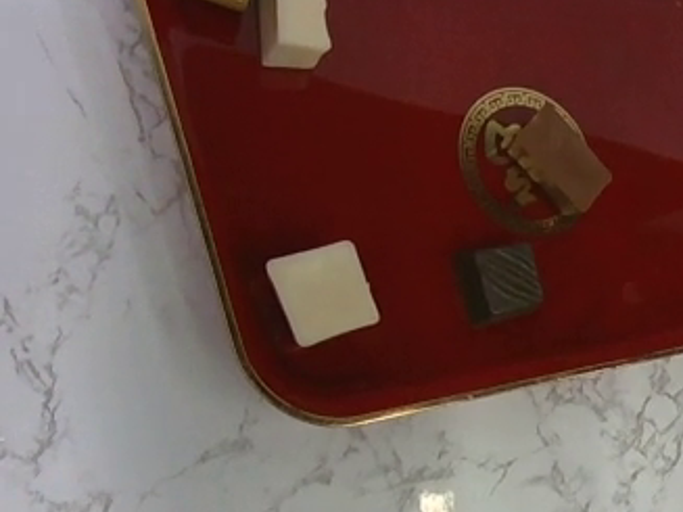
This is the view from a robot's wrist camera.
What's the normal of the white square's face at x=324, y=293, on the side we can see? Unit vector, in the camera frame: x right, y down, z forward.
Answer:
x=0.23, y=-0.17, z=-0.96
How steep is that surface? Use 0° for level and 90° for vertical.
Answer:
1 degree
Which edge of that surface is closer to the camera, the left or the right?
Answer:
the left edge
